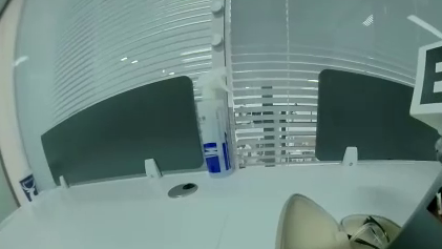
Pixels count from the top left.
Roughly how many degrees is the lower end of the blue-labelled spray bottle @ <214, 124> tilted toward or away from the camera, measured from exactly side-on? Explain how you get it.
Ends: lower <219, 177>; upper <213, 67>
Axis, upper to lower (right, down, forward): (0.05, 1.00, -0.04)
Result: toward by 3°
